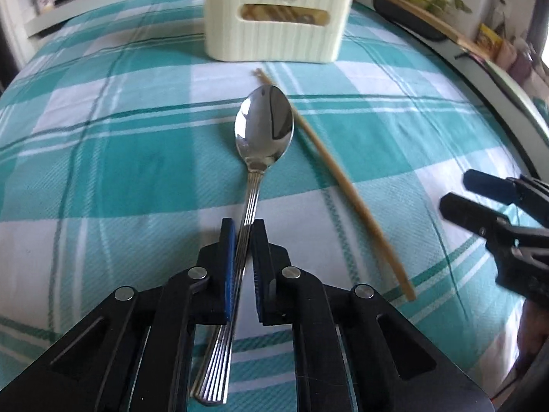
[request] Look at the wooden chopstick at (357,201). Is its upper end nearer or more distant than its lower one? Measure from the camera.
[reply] More distant
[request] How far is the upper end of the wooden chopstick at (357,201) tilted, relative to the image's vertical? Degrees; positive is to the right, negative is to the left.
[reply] -33
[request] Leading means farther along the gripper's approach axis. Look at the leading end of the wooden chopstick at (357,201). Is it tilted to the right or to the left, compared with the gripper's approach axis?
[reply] To the left
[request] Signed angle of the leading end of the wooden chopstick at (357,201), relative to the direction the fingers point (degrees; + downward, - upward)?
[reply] -38
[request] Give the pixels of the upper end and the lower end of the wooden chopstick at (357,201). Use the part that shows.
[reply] (289,106) and (412,300)
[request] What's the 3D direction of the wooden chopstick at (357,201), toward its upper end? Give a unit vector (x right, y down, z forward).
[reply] [-0.42, -0.83, 0.37]
